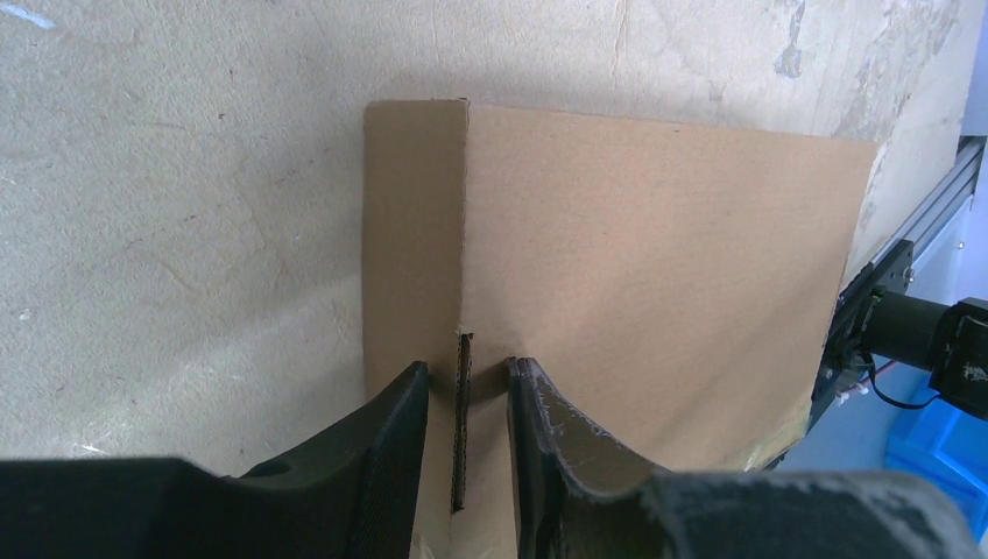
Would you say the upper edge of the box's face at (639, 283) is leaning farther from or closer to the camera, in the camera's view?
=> Closer
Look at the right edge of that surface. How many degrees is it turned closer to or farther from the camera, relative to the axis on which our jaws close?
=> Farther by 35°
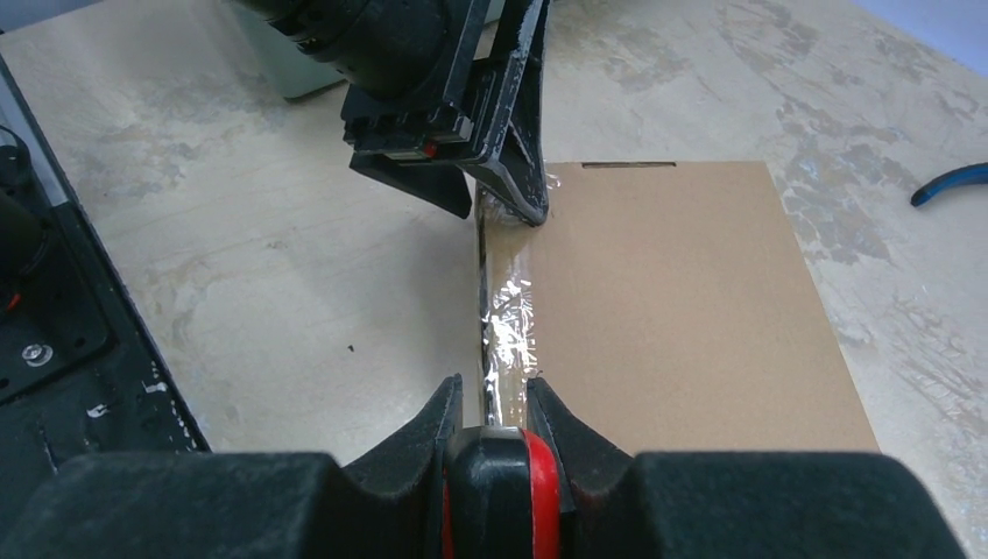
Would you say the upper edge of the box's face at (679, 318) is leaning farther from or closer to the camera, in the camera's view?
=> Farther
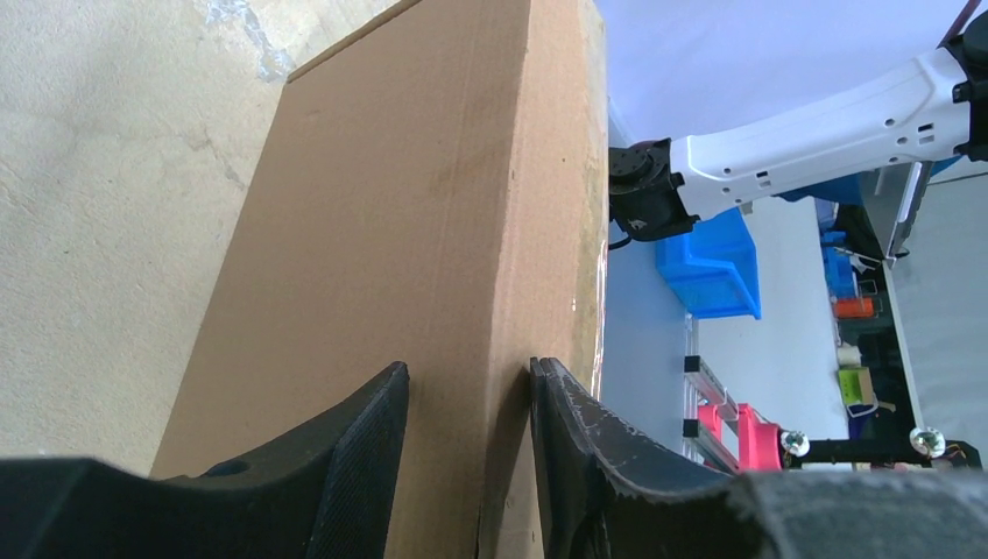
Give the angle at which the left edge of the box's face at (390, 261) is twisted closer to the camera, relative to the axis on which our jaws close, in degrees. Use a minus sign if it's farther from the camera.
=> -35
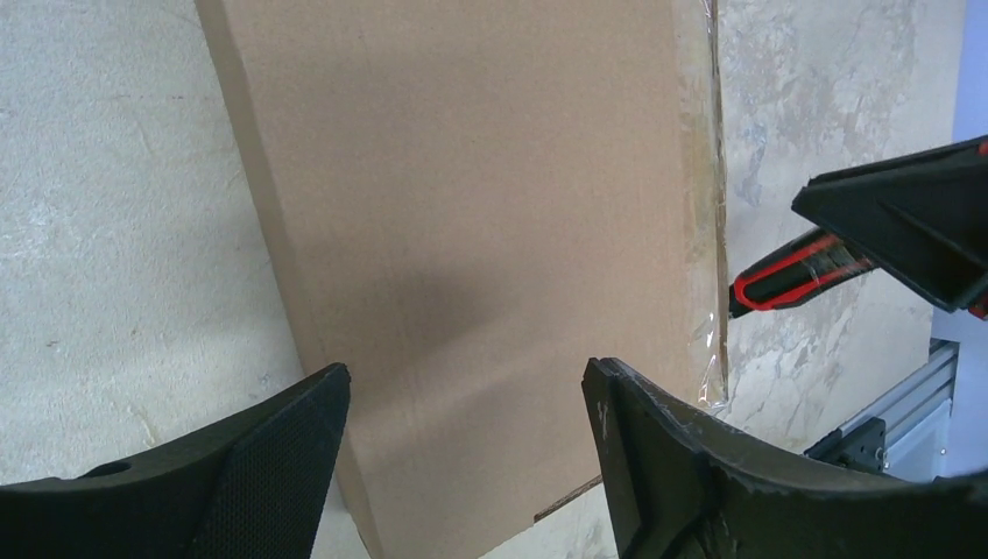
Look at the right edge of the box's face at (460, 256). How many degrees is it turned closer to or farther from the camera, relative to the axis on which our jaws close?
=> Farther by 30°
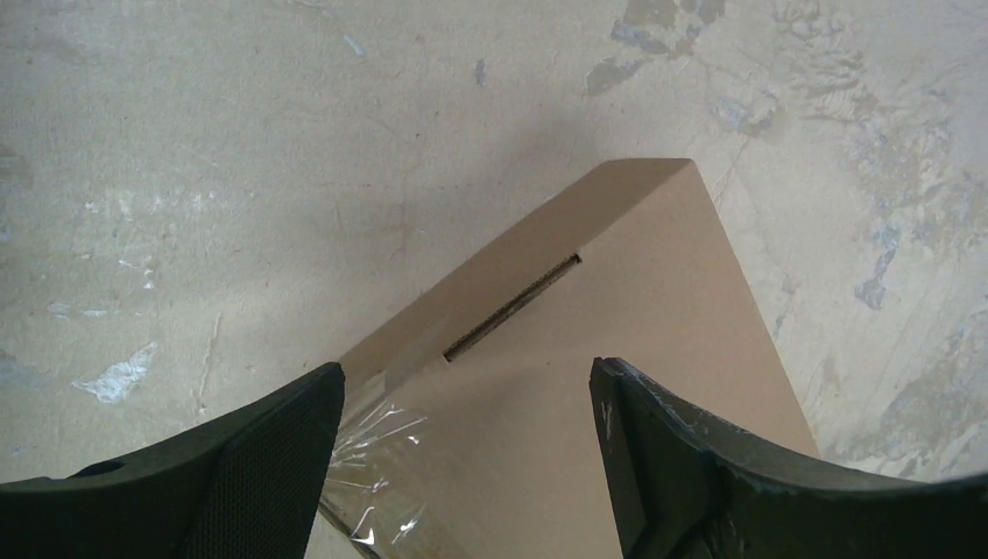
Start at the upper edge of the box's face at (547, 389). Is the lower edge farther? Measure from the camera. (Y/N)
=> Y
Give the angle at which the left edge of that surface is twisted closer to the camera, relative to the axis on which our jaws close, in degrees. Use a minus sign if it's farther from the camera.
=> 19
